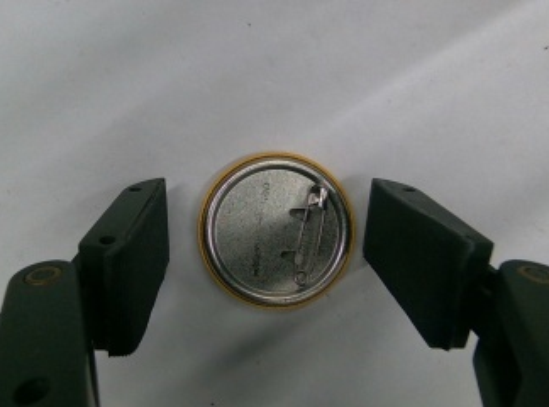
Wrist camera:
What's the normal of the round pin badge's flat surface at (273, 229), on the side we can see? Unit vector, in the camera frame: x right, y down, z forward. [0.07, 0.01, -1.00]
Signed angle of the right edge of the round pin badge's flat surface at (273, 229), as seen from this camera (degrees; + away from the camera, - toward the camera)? 4
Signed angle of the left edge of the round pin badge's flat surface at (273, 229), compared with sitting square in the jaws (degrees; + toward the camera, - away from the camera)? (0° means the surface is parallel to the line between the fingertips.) -1
